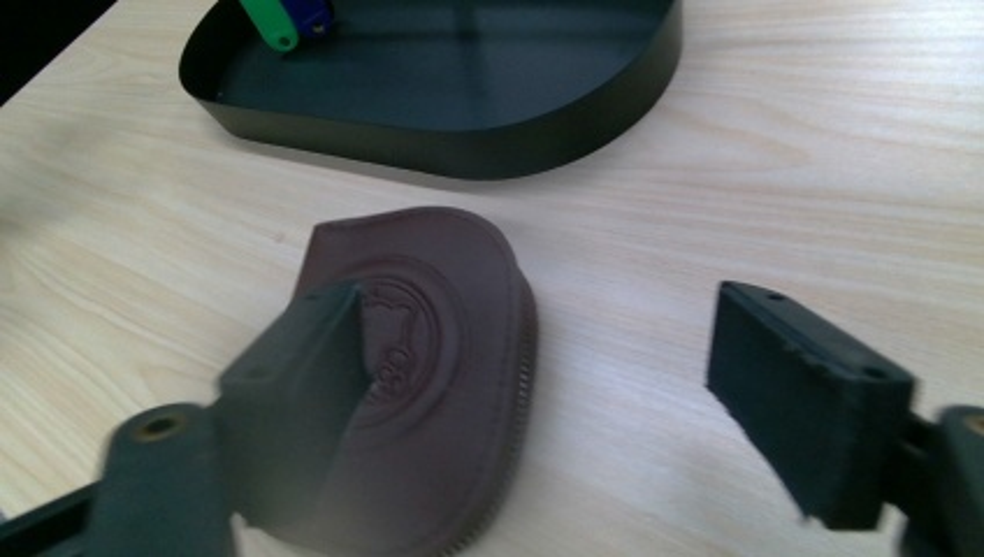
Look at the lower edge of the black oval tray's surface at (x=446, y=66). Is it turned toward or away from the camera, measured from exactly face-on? toward the camera
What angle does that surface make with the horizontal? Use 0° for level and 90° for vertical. 1 degree
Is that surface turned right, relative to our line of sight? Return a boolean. false
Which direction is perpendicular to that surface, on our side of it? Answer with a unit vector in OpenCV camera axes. [-0.31, -0.47, -0.82]
